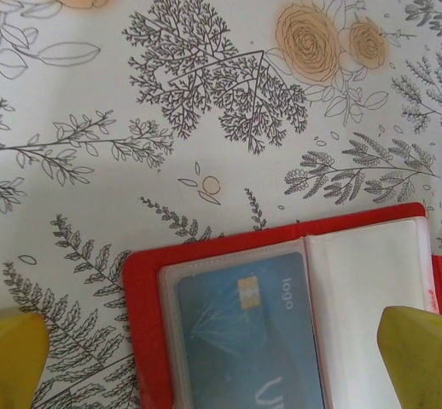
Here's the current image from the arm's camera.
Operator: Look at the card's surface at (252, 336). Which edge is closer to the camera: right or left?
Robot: The left edge
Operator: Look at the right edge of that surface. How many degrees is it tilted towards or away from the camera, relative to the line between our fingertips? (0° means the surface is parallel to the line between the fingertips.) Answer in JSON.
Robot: {"direction": "away", "degrees": 24}
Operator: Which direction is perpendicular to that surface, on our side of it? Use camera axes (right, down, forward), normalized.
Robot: (0.44, -0.09, -0.89)
